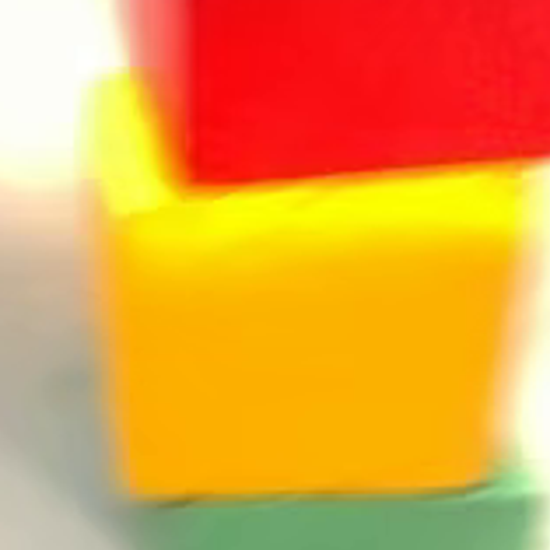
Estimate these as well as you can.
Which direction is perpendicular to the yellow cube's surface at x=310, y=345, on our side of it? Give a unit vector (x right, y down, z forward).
x=0.20, y=0.49, z=-0.85

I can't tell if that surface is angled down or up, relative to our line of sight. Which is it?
down

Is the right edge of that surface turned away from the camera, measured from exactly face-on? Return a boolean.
true

